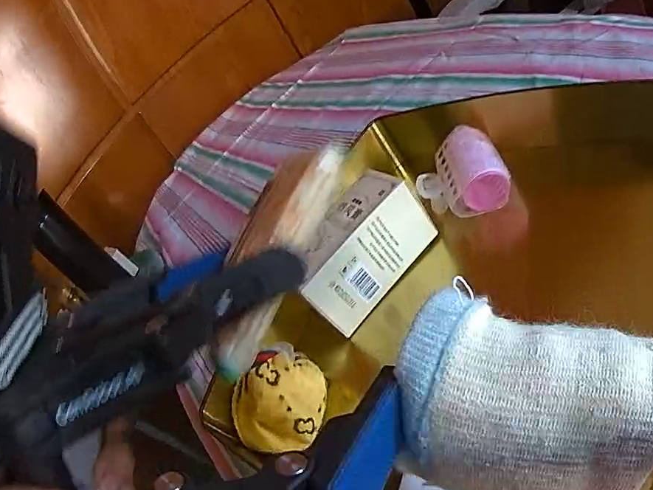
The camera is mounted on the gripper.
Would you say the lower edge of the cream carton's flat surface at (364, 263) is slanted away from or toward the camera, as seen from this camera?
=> away
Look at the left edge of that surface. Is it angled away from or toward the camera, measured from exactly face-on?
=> toward
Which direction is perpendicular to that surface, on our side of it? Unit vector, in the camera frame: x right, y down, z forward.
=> [0.41, 0.24, -0.88]
